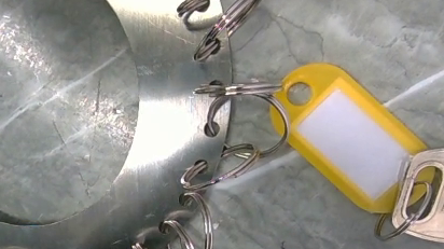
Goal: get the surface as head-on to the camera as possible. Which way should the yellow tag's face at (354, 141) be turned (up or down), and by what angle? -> Turn it up by 8 degrees.
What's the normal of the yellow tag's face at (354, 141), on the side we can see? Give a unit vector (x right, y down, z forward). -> (-0.07, 0.08, -0.99)
